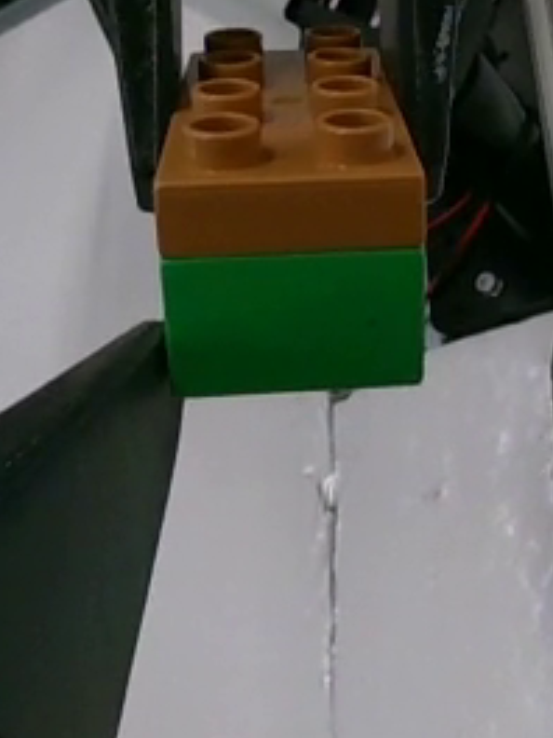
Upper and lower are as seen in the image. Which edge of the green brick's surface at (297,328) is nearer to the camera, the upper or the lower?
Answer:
upper
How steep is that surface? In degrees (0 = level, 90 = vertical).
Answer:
64 degrees
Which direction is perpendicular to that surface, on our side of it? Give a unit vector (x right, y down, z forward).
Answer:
x=0.00, y=0.51, z=-0.86
